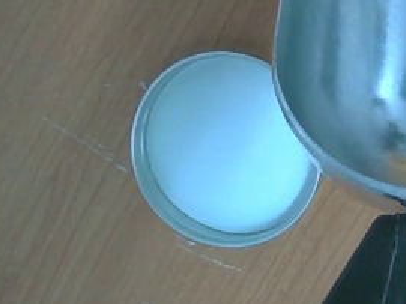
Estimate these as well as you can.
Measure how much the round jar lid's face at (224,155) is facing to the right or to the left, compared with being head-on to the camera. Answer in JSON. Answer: {"direction": "left", "degrees": 24}
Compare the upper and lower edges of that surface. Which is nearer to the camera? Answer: Upper
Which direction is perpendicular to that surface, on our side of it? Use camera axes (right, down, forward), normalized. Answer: [-0.43, 0.28, -0.86]
